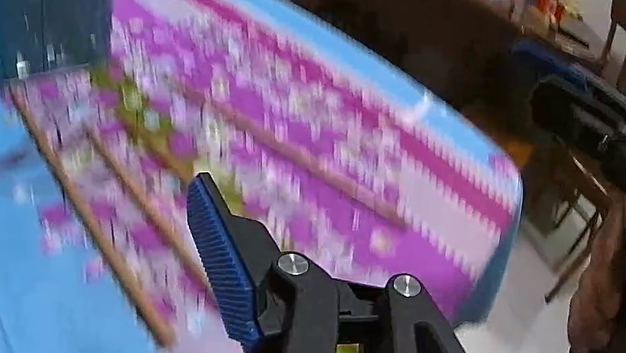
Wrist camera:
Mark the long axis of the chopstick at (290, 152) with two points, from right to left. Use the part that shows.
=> (407, 226) and (168, 78)
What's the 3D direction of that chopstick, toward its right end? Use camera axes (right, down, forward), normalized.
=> [0.84, 0.52, -0.14]
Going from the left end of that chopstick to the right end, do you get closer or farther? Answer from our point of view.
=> Closer
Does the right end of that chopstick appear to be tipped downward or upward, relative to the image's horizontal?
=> Down
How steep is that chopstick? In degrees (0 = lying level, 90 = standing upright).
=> 0 degrees
